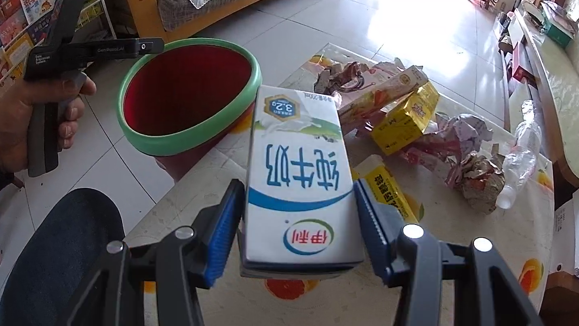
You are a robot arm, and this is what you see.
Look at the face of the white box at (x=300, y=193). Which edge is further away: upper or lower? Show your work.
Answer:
Normal (right, down, forward): (0.16, -0.52, -0.84)
Result: The upper edge
